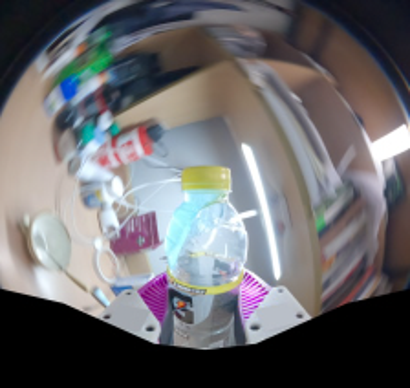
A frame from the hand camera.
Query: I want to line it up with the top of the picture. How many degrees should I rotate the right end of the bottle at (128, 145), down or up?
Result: turn it 28° down
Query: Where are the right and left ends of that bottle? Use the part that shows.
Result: (163, 129) and (96, 164)
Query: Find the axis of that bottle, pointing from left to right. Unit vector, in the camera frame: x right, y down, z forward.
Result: x=0.85, y=-0.46, z=0.26
